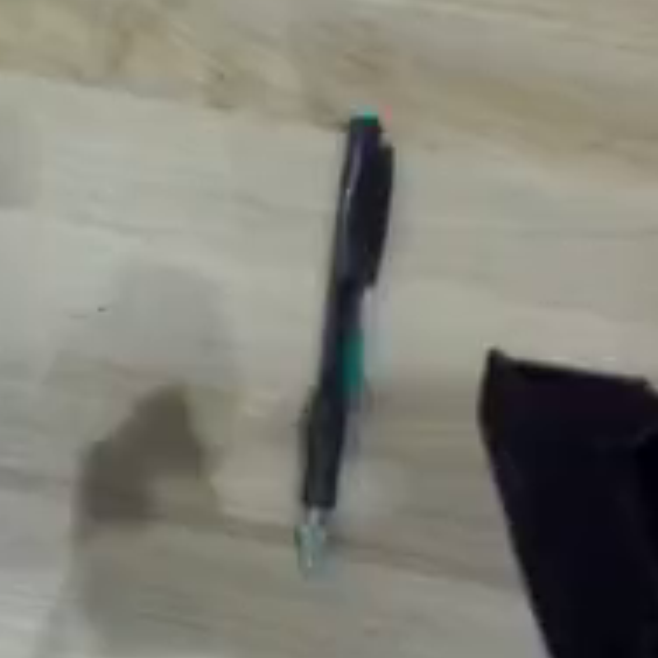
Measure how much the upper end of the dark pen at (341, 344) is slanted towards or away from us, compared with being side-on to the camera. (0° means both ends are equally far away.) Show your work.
Ends: upper (376, 117); lower (306, 572)
Axis, lower to upper (right, down, forward): (0.15, -0.98, 0.14)
Result: 8° away
